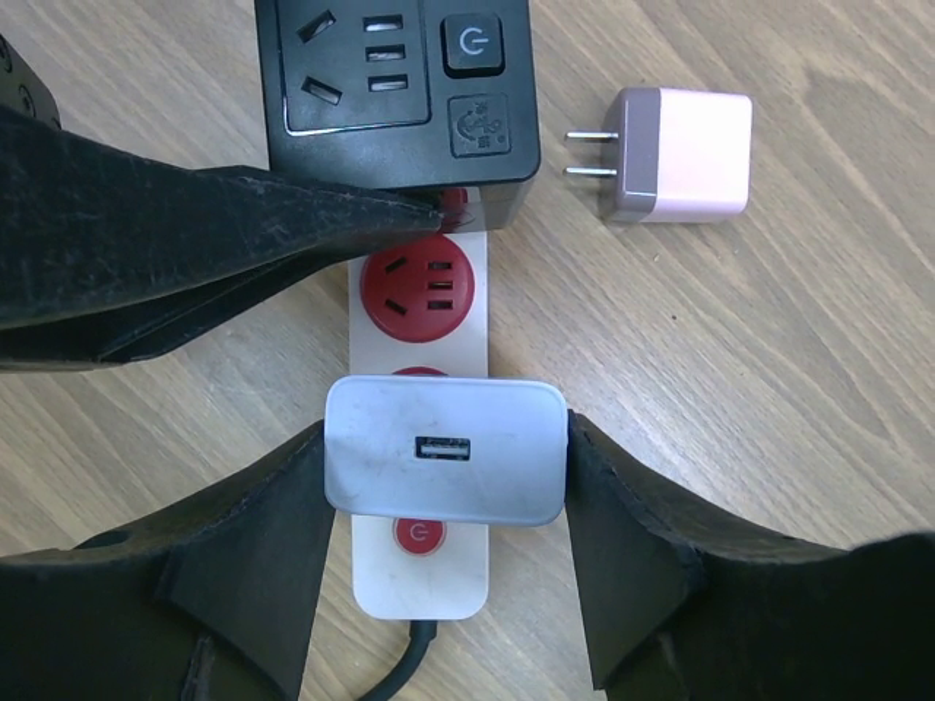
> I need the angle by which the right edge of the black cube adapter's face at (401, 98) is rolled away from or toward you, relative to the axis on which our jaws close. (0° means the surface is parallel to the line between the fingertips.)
Toward me by 2°.
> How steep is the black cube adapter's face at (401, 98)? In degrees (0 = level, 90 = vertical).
2°.
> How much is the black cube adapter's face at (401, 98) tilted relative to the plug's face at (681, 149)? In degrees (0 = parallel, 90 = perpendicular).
3°.
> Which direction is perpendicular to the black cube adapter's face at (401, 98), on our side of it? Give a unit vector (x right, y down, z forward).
x=-0.04, y=0.05, z=-1.00
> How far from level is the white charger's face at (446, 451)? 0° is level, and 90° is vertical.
4°.
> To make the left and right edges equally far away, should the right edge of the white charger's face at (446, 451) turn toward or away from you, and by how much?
Turn it away from me by 6°.
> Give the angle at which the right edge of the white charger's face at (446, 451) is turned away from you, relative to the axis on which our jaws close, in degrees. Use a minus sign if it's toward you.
-3
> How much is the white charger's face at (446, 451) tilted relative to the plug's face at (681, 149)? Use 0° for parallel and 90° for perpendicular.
6°.
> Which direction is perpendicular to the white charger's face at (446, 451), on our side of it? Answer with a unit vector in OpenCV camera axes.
x=-0.07, y=-0.04, z=-1.00
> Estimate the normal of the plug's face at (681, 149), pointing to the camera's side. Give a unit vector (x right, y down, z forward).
x=0.01, y=0.03, z=-1.00
